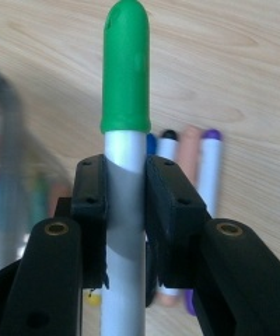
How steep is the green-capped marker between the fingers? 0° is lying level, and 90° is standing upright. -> 13 deg
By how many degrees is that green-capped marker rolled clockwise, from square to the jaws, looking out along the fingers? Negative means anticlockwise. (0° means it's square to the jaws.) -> 2
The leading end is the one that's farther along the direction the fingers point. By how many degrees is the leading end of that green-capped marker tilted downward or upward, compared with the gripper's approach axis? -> up by 71 deg
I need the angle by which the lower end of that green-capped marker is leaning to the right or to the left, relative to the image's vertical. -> left by 2 deg
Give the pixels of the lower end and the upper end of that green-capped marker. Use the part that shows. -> (x=124, y=132) and (x=130, y=0)
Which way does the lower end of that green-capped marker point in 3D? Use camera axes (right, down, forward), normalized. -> x=-0.04, y=1.00, z=-0.02
